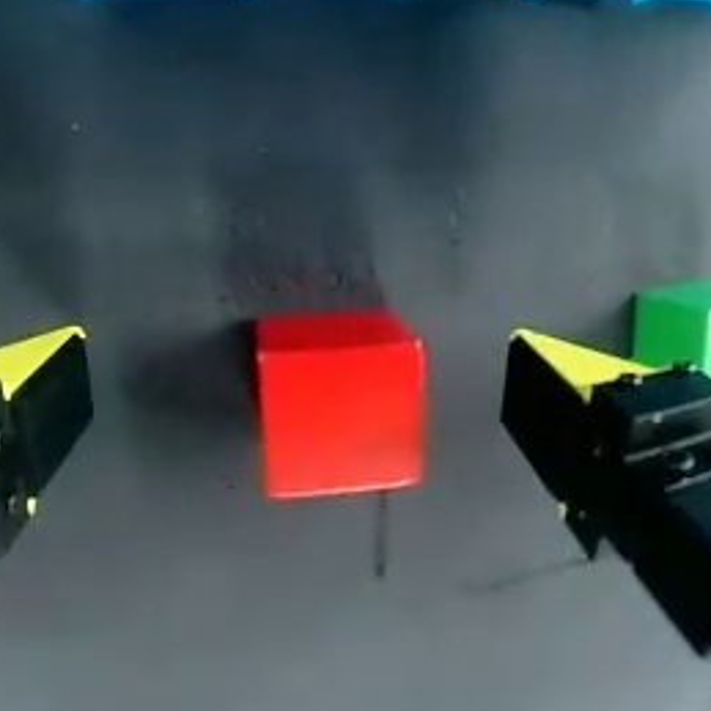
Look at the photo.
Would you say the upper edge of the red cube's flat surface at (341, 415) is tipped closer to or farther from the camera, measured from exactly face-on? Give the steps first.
Normal (right, down, forward): x=0.20, y=0.20, z=-0.96
Result: closer
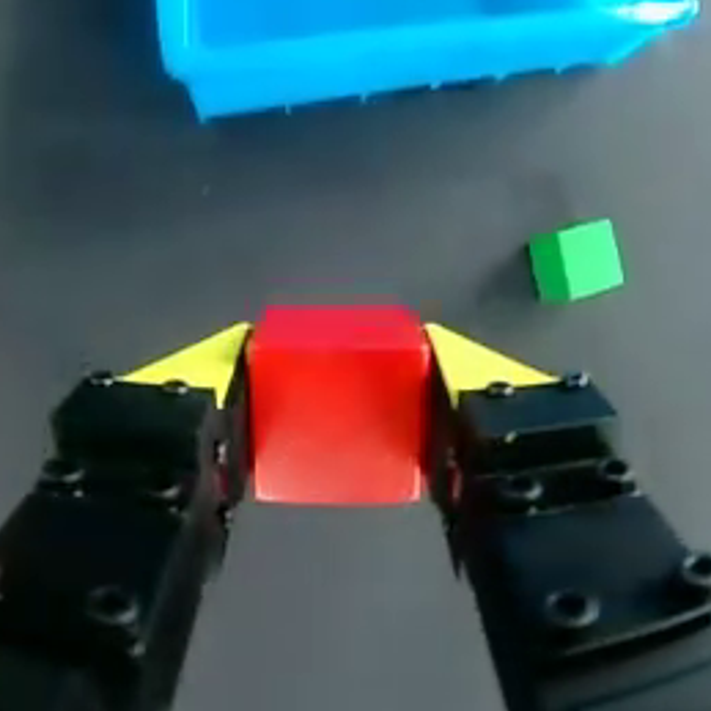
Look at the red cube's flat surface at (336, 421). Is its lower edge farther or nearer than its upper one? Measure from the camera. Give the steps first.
Normal (right, down, forward): x=0.01, y=0.35, z=-0.94
Result: farther
